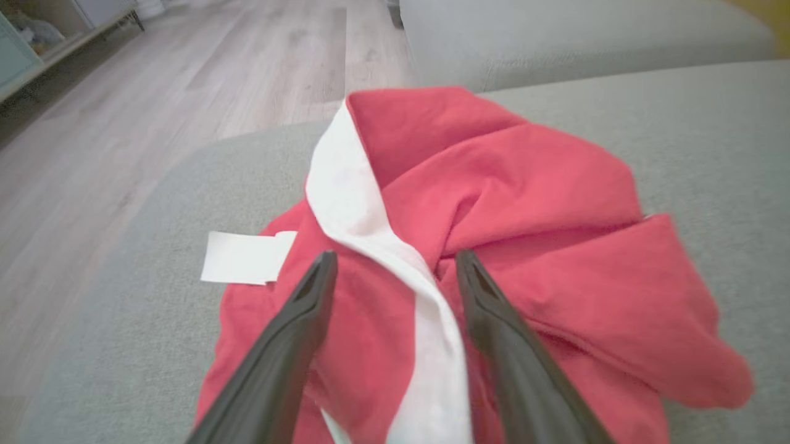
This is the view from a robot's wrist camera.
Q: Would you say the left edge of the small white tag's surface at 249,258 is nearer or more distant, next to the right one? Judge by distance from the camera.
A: more distant
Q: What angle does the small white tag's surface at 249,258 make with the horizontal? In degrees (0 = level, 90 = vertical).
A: 19°
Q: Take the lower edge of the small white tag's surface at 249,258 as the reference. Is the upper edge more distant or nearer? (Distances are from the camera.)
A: more distant
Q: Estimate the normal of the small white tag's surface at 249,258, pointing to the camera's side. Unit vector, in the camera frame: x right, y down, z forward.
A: x=-0.12, y=-0.37, z=-0.92
